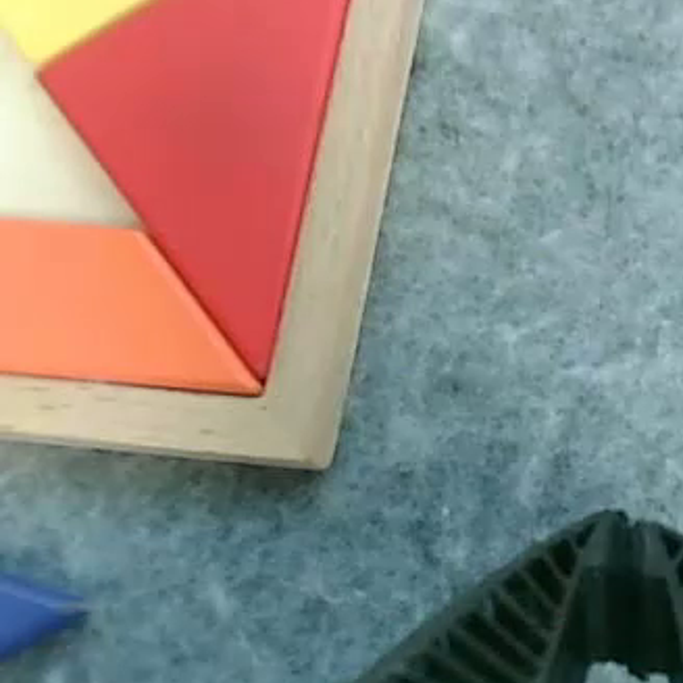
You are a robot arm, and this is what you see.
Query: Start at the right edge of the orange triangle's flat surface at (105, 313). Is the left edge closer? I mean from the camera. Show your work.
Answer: Normal (right, down, forward): [-0.30, -0.29, -0.91]
Result: No.
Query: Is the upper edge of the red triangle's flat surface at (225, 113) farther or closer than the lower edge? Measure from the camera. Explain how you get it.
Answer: Normal (right, down, forward): [-0.27, -0.29, -0.92]
Result: Farther.
